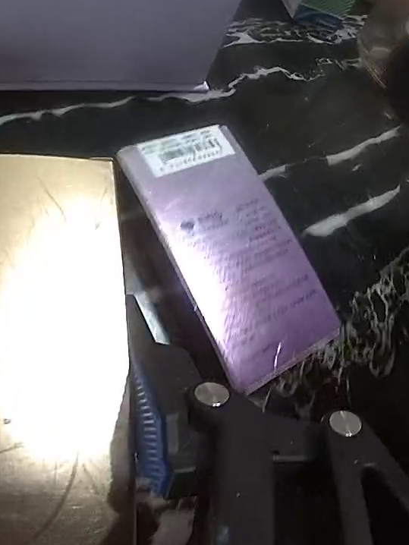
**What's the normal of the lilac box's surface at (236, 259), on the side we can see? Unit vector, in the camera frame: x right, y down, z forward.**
(0.40, -0.39, -0.83)

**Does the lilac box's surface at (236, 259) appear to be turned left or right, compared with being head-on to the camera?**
right

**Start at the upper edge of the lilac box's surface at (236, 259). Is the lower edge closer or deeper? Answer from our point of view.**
closer

